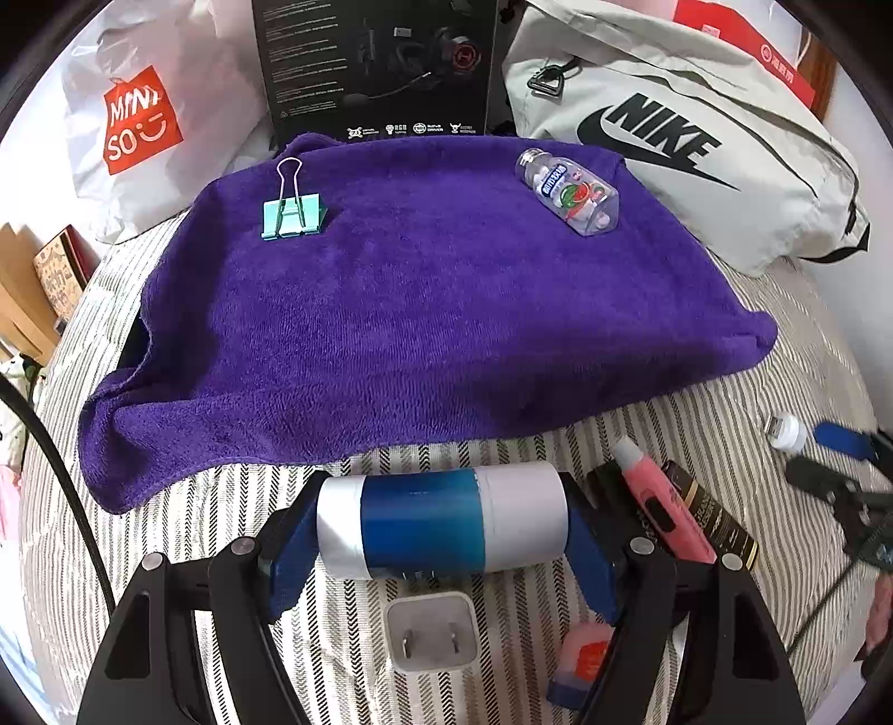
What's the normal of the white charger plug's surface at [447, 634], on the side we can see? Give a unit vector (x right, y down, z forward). x=0.01, y=-0.55, z=-0.84
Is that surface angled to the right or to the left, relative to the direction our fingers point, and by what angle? 1° left
